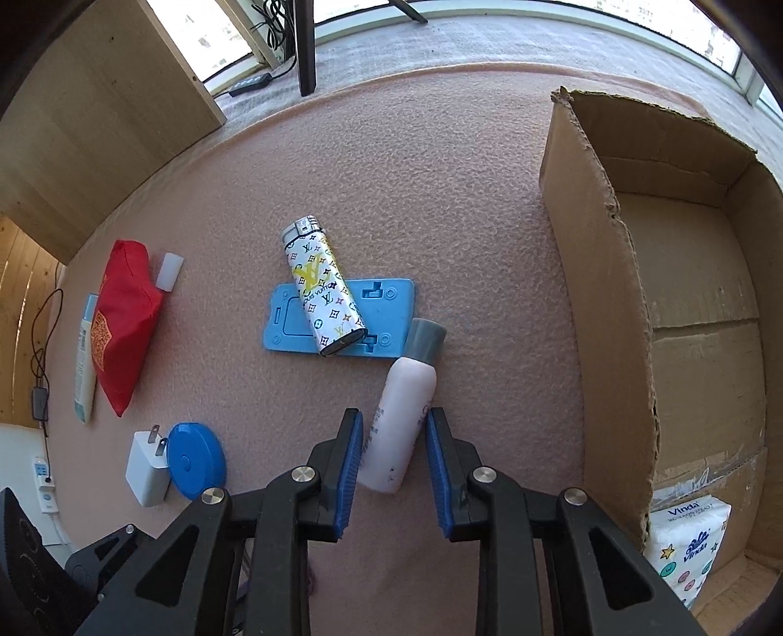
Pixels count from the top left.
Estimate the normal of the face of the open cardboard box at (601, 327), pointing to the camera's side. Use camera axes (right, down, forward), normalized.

x=-0.95, y=0.12, z=0.29

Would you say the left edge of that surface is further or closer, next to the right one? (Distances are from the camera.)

further

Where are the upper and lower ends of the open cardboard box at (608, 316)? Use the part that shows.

(534, 97) and (600, 547)

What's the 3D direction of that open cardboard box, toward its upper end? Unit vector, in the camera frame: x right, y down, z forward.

x=-0.06, y=-0.98, z=0.19

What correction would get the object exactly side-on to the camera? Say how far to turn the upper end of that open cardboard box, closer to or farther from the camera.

turn it closer to the camera by 12°

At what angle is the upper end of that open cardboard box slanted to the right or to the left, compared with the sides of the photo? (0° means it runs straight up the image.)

left by 8°

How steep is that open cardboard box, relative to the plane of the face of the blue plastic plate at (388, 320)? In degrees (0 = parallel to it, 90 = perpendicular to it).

7°

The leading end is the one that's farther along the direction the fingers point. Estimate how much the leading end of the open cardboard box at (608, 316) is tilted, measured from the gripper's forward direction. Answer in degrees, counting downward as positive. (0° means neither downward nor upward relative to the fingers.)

-68

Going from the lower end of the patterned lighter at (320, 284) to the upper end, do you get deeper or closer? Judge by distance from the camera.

deeper

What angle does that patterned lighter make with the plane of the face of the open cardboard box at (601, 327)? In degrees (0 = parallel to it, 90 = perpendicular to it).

25°

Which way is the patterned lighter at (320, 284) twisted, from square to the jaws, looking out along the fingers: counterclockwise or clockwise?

CCW

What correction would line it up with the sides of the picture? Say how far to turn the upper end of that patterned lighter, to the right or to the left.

turn it right by 20°

